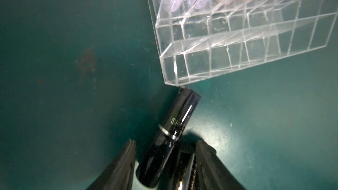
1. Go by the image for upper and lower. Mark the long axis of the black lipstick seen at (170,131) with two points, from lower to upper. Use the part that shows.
(143,185) and (191,89)
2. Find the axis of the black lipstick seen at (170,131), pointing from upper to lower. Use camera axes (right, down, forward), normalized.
x=-0.49, y=0.87, z=-0.02
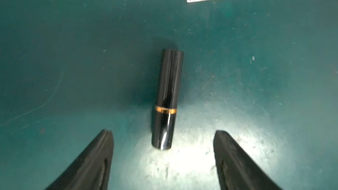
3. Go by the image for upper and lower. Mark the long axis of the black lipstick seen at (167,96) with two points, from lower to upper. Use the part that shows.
(159,149) and (173,49)
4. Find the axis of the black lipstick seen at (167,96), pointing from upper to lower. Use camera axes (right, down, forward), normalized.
x=-0.16, y=0.97, z=0.18
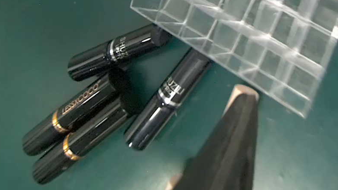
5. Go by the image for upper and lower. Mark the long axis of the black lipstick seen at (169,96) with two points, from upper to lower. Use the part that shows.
(201,52) and (131,148)
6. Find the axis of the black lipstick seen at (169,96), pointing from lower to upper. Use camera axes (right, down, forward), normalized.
x=0.55, y=-0.72, z=-0.43
